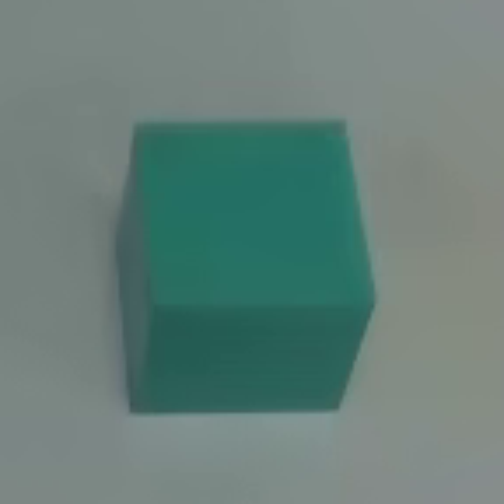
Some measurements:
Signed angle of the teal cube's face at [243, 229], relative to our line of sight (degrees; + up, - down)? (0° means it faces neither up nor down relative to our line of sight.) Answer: 33
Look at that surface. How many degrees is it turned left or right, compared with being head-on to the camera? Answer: right by 7 degrees
